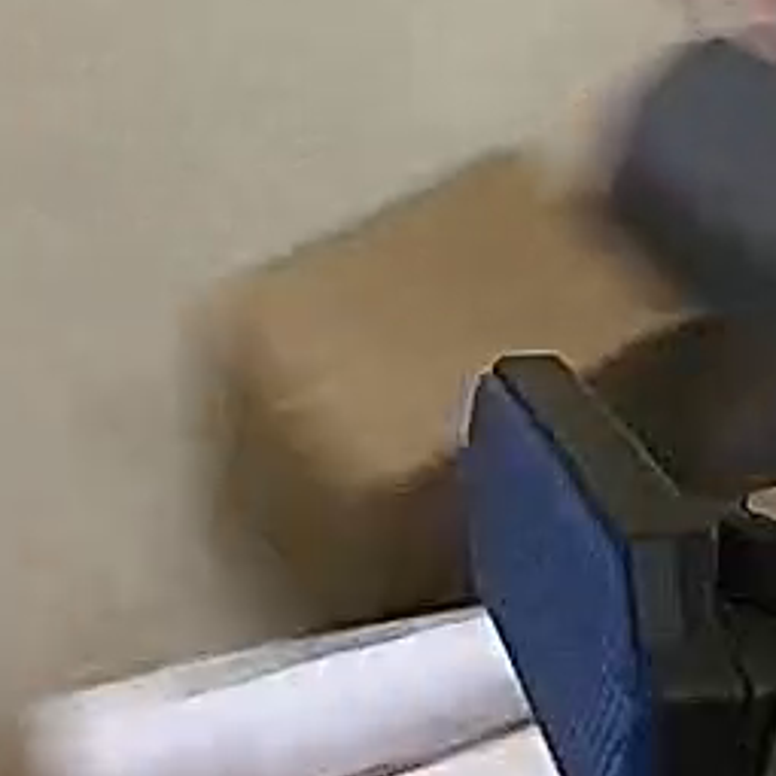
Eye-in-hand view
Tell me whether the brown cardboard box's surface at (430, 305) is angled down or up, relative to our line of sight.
up
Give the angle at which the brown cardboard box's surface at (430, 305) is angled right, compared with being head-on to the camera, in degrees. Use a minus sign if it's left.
8
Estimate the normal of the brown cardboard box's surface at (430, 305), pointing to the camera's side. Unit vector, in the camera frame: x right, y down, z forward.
x=0.11, y=-0.50, z=-0.86
